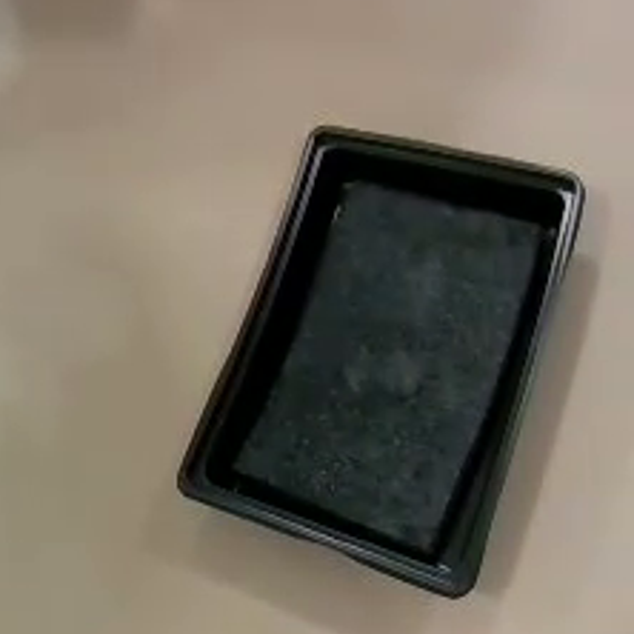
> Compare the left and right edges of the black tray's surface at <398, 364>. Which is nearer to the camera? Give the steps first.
Normal (right, down, forward): [-0.24, -0.46, -0.86]
Result: right
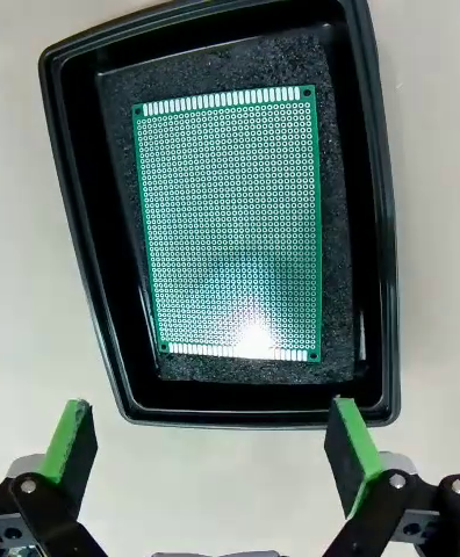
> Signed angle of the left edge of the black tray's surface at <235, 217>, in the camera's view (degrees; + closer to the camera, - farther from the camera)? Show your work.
Normal (right, down, forward): [-0.22, 0.31, -0.93]
Result: -12
